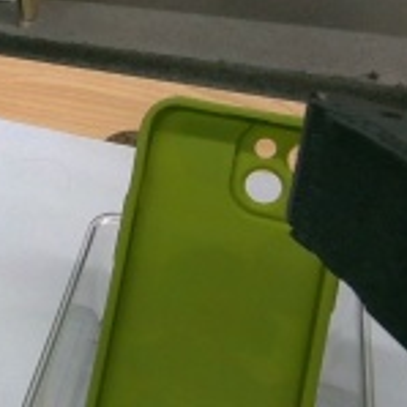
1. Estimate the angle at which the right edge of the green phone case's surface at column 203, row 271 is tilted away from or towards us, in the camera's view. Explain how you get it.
Normal (right, down, forward): x=0.01, y=0.06, z=-1.00
Result: 0 deg.
